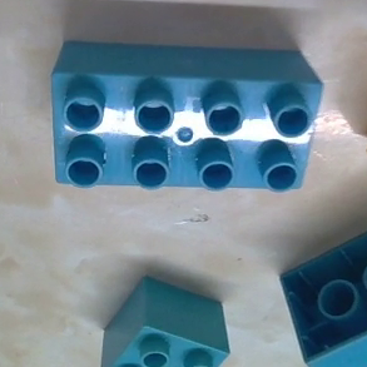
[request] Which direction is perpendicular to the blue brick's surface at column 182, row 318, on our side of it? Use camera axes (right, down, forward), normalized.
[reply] (0.50, -0.69, -0.52)
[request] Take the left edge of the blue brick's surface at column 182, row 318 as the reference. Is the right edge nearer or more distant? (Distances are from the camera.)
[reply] More distant
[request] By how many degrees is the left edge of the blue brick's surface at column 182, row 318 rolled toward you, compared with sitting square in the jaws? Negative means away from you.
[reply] 29
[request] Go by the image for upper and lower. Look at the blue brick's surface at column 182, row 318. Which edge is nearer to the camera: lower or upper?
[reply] Lower
